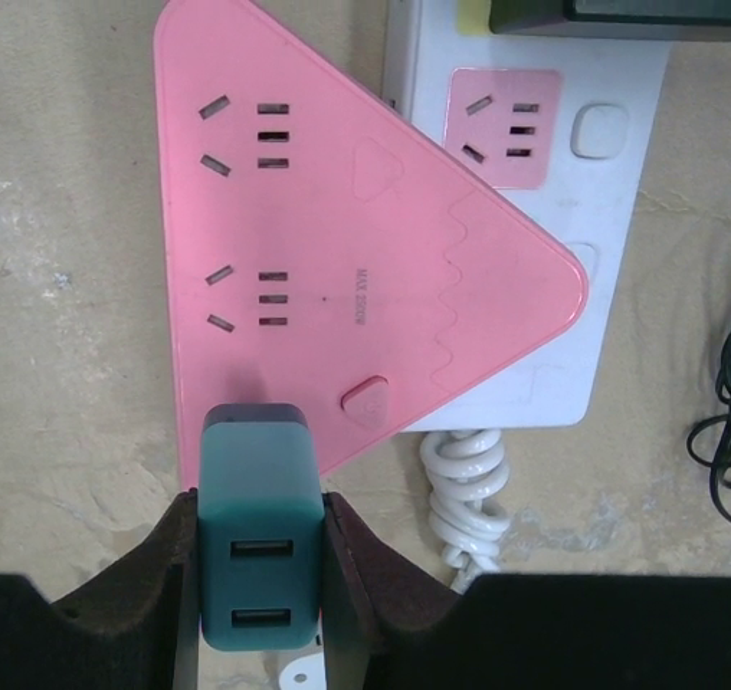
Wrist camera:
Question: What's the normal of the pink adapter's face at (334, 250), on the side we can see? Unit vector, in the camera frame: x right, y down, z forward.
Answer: x=0.07, y=0.39, z=-0.92

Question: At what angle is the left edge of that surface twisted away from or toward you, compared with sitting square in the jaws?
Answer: 4 degrees away from me

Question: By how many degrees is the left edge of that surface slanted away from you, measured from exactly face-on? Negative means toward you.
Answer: -2

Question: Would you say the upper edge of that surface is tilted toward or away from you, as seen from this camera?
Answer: toward me

